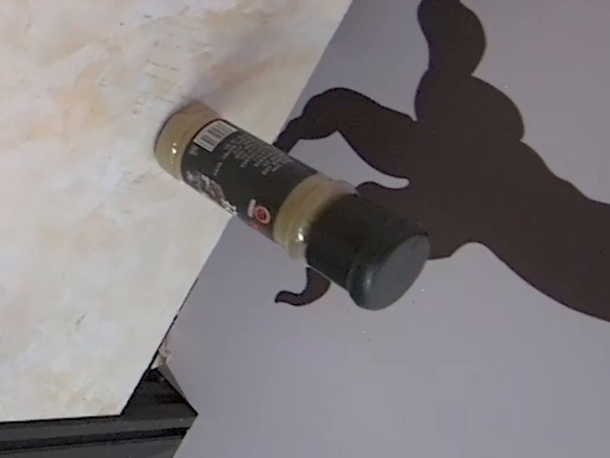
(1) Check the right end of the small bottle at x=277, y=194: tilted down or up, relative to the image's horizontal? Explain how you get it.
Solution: Ends: right x=413, y=282; left x=166, y=122
Result: Down
